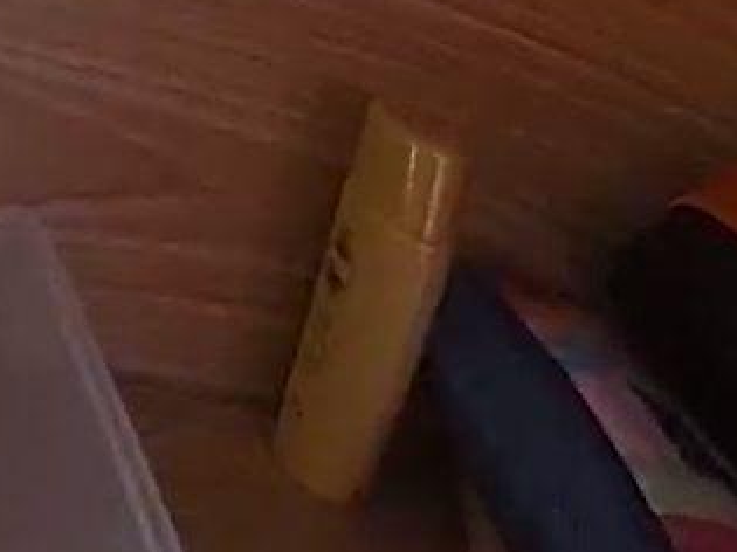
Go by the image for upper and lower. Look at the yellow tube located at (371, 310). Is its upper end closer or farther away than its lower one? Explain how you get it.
Ends: upper (426, 121); lower (306, 496)
Axis, lower to upper (right, down, forward): [0.34, -0.89, -0.31]
Result: closer
